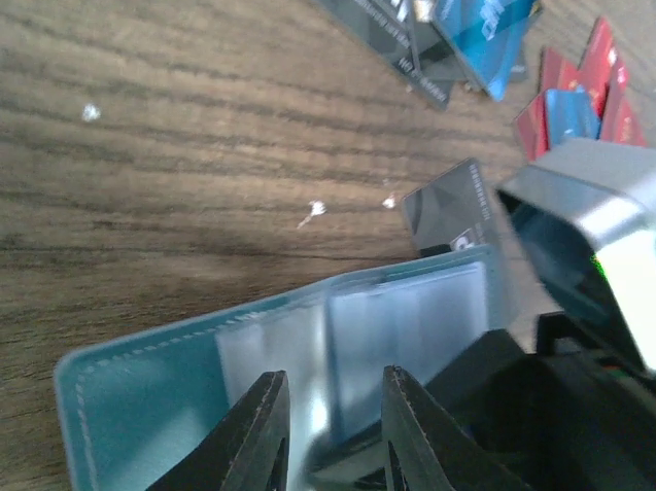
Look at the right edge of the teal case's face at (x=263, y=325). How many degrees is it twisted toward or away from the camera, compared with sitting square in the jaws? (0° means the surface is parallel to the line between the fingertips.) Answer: 33° away.
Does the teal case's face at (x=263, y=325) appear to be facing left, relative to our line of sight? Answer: No.
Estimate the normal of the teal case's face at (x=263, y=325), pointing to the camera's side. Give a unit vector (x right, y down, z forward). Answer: (0.53, 0.01, -0.85)
